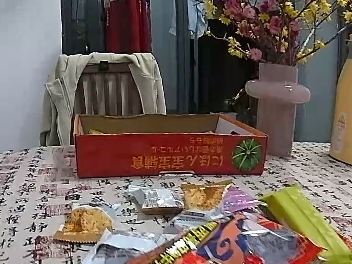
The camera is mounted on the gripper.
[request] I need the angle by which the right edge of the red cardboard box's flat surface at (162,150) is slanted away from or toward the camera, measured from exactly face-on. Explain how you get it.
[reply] Normal (right, down, forward): x=0.25, y=0.25, z=-0.94
Result: away from the camera by 13°
